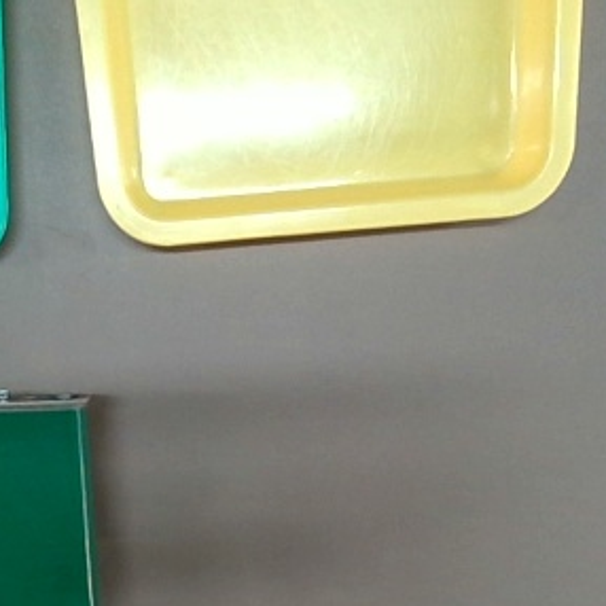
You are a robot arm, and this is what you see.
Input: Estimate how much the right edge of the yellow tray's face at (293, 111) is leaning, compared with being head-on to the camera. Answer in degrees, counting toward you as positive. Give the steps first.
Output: Normal (right, down, forward): [0.14, 0.07, -0.99]
Result: -7
